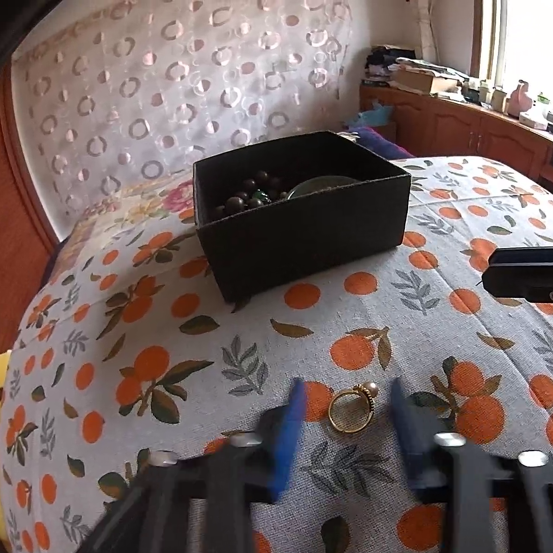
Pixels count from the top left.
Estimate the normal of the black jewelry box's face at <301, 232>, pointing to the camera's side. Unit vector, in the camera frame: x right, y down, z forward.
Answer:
[0.28, 0.62, -0.74]
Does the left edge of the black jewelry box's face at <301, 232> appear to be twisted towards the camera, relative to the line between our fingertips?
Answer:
yes
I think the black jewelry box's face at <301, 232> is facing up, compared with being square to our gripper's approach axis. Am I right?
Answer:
no
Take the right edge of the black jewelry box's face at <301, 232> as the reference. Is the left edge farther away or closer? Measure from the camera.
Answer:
closer
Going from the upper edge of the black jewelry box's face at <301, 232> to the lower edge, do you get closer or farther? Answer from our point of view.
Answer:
farther
